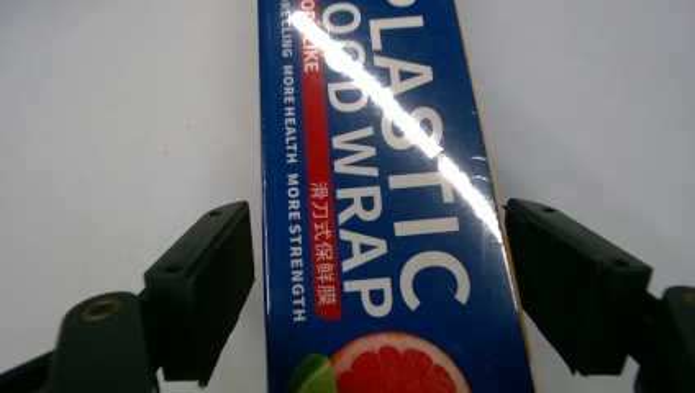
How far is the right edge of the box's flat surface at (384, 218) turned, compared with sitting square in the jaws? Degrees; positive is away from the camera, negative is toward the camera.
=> -1
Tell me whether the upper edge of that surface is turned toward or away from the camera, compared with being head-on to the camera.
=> away
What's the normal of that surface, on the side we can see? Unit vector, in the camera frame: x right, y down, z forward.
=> x=0.00, y=-0.26, z=-0.97
